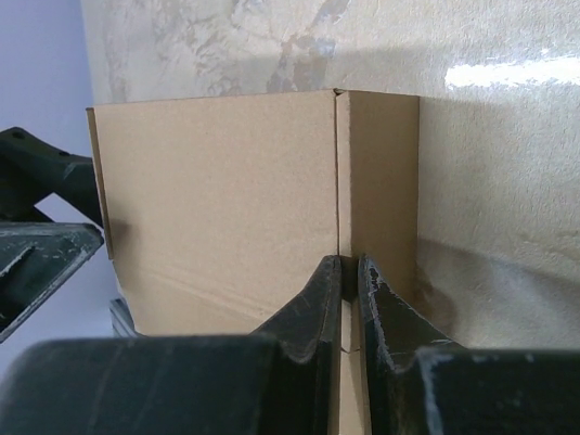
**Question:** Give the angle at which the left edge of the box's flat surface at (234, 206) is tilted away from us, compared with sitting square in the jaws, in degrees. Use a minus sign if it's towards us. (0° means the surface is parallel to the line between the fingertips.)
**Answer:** 36

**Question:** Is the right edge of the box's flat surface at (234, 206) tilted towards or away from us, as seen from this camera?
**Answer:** Towards

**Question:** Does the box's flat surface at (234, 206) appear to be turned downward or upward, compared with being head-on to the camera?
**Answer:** Down

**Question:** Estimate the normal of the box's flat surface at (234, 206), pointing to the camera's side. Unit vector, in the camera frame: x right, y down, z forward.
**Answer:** [-0.70, 0.21, -0.68]

